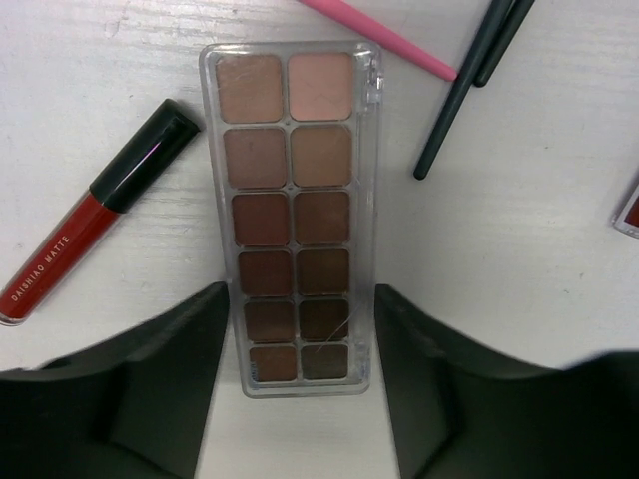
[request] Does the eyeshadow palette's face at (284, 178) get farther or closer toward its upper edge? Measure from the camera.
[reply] Closer.
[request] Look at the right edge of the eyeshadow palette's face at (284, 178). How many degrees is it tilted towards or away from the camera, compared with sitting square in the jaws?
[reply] Away by 3 degrees.
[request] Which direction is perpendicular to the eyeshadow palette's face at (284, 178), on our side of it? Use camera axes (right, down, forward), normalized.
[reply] [0.05, 0.35, -0.93]
